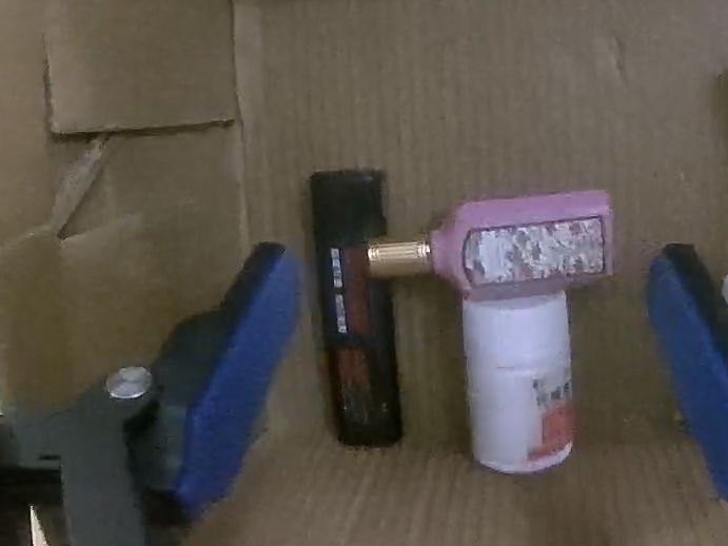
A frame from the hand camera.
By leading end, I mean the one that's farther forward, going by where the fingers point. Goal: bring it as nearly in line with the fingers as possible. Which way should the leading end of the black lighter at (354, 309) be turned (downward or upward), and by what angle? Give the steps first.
Ends: upper (338, 169); lower (374, 448)
Axis, lower to upper (right, down, forward): (-0.10, -0.96, -0.24)
Fingers: (0.14, -0.53, 0.83)
Result: turn it 73 deg downward
